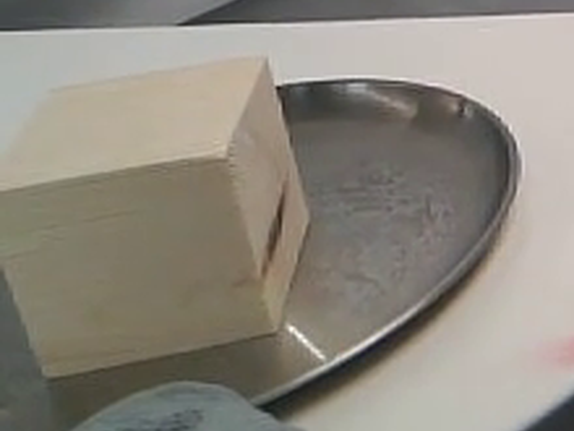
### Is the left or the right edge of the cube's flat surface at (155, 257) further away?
The left edge

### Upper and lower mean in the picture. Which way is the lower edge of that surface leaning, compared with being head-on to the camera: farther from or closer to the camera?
Farther from the camera

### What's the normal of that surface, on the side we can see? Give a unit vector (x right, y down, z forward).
(-0.14, 0.52, -0.84)

